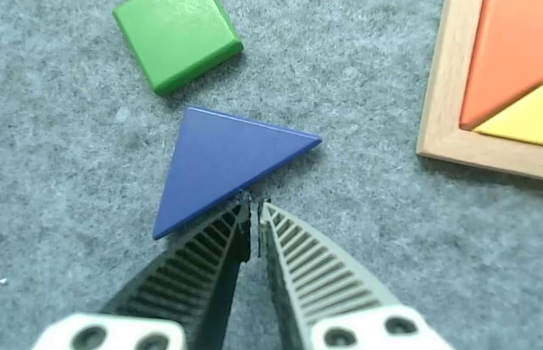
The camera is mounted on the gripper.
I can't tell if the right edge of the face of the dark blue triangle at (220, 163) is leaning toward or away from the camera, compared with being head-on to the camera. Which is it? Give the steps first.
Normal (right, down, forward): [-0.09, -0.04, -0.99]
Result: toward the camera

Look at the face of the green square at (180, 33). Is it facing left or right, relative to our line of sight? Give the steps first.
Normal (right, down, forward): [-0.08, -0.05, -1.00]
Result: left

